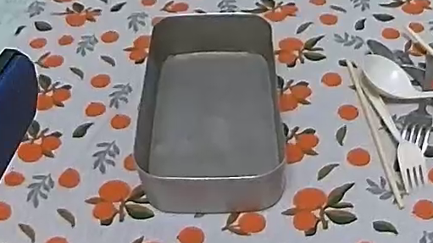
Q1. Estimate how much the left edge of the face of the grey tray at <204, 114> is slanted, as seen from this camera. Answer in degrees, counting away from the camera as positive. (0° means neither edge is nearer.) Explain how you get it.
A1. Normal (right, down, forward): x=-0.06, y=-0.64, z=-0.77
Result: 5

